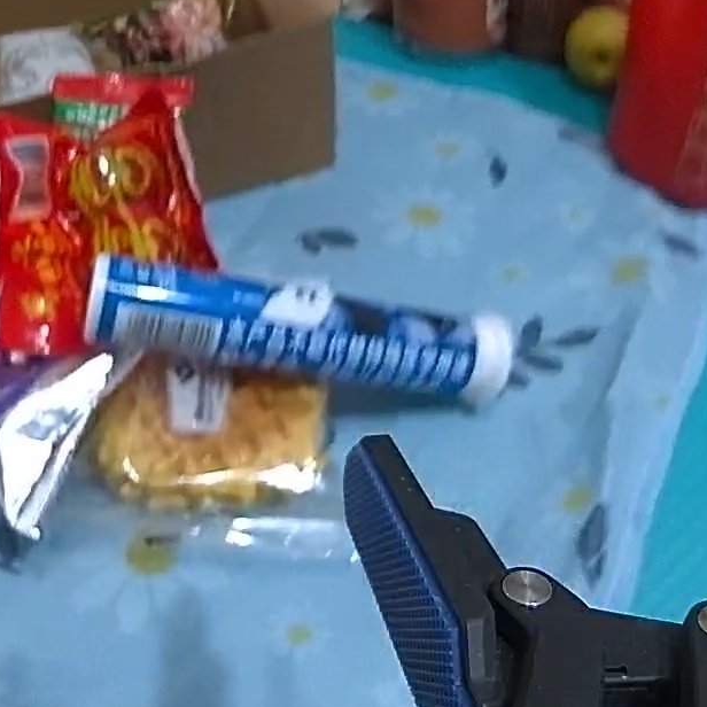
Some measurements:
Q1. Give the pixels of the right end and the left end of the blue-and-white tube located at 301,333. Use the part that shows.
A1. 513,371 and 89,291

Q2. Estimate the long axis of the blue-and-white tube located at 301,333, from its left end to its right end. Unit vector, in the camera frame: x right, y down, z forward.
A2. [0.91, 0.17, 0.37]

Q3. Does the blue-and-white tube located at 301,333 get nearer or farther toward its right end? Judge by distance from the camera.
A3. farther

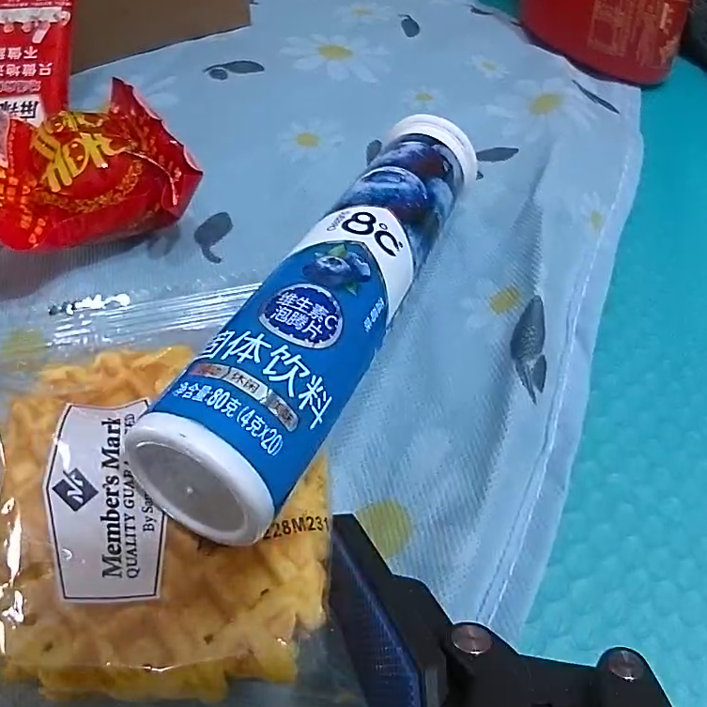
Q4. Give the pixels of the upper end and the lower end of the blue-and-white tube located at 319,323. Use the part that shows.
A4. 447,120 and 177,521

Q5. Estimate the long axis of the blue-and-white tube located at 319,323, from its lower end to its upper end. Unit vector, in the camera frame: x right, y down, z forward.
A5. [0.38, -0.63, 0.68]

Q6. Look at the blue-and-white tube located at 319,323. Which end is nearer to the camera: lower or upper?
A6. lower

